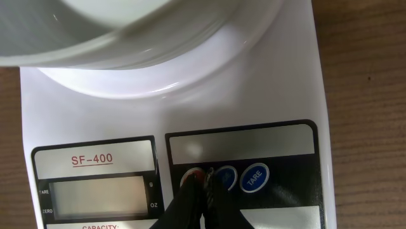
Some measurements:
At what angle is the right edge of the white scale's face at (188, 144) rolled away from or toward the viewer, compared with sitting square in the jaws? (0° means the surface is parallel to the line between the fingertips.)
Toward by 7°

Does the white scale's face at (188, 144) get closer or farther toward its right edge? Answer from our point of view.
Closer

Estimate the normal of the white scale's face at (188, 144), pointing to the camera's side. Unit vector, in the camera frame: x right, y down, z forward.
[-0.13, 0.05, -0.99]

